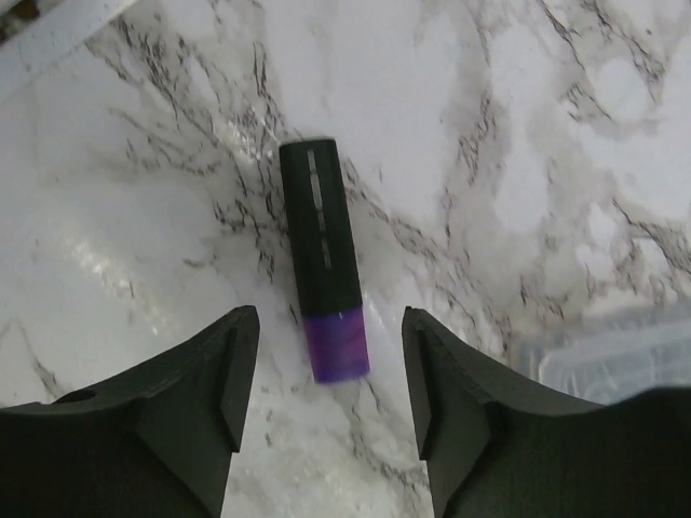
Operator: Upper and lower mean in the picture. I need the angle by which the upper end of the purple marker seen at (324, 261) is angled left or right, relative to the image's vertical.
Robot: 9° left
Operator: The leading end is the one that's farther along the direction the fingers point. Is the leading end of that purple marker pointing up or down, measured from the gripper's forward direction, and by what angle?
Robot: 49° up
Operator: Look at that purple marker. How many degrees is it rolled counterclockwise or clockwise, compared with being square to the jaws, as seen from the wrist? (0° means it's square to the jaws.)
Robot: 12° counterclockwise
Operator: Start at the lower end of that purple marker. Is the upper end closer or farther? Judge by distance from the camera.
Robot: Closer
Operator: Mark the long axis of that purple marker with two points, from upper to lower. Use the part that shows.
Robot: (303, 140) and (344, 380)
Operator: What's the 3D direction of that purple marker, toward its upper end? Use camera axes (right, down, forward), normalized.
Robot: (-0.16, -0.98, -0.14)
